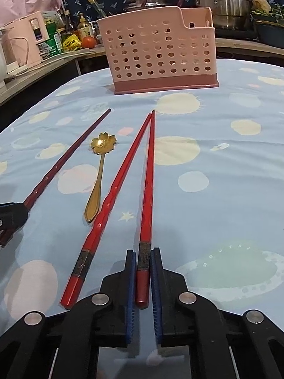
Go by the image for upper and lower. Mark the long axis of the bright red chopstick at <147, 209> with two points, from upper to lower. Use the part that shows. <153, 110> and <140, 308>
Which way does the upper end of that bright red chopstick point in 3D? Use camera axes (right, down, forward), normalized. [0.07, -0.69, 0.72]
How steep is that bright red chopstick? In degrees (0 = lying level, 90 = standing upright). 1 degree
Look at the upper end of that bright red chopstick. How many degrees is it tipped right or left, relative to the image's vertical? 4 degrees right
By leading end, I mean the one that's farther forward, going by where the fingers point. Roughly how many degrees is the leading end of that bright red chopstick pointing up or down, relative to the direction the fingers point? 32 degrees up
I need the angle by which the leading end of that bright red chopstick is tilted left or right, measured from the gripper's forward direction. 4 degrees right
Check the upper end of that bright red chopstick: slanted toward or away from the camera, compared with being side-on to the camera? away from the camera
